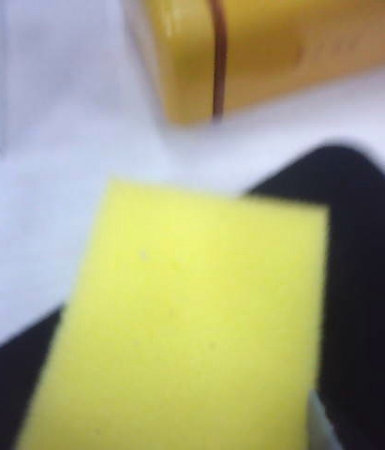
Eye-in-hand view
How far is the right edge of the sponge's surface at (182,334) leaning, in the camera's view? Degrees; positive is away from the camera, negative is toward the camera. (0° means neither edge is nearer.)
-2
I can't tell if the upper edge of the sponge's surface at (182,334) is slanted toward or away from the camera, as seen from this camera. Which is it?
away
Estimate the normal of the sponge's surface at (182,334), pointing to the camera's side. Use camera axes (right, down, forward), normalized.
(-0.02, -0.38, -0.92)
